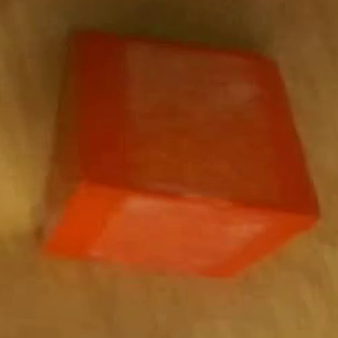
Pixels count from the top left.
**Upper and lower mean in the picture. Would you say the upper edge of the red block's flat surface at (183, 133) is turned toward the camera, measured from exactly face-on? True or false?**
False

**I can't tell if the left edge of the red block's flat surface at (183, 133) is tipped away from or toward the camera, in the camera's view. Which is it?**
Toward

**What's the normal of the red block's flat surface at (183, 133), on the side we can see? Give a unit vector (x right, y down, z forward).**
(0.25, -0.73, -0.64)

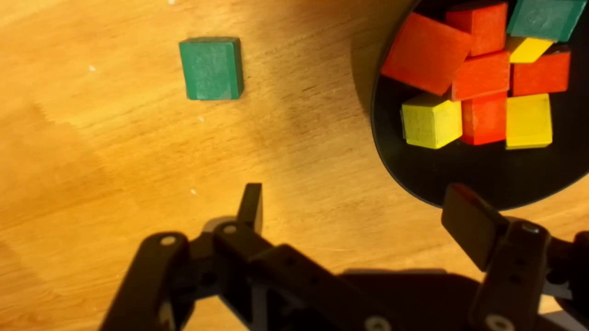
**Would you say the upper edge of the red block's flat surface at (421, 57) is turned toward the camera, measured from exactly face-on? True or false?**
True

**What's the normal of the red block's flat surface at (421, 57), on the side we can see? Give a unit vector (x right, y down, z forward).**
(-0.14, 0.49, -0.86)

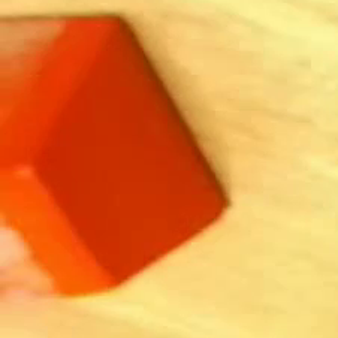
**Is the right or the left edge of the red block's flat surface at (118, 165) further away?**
Right

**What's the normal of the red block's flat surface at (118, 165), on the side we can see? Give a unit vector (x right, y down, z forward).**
(0.81, -0.10, -0.58)

